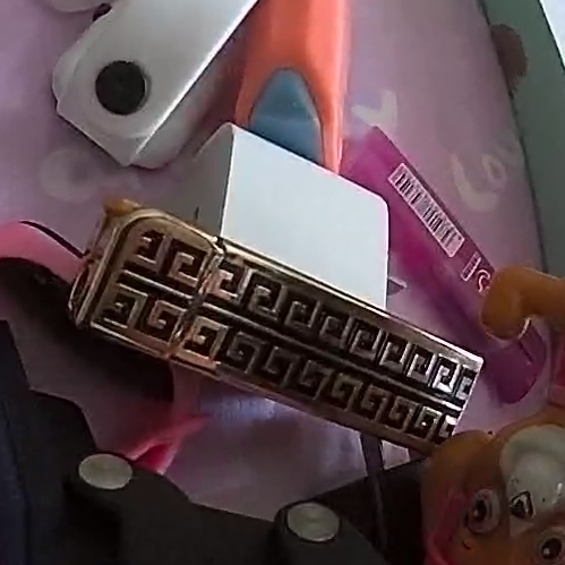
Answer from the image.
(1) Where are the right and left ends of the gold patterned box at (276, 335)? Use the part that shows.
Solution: (463, 410) and (84, 257)
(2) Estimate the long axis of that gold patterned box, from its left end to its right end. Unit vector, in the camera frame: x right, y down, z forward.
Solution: x=0.83, y=0.35, z=0.43
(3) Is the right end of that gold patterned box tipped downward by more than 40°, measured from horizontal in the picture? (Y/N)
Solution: N
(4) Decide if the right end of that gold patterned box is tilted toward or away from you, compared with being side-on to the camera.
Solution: away
